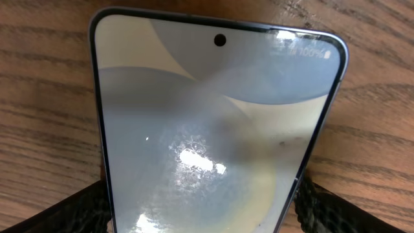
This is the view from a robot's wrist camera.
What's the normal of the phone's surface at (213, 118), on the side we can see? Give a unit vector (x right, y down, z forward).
[-0.01, 0.41, -0.91]
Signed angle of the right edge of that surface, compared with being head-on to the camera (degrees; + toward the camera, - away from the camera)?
-1
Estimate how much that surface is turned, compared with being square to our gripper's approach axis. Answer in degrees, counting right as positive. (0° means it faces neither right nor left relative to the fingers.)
0
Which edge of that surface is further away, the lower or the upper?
Lower
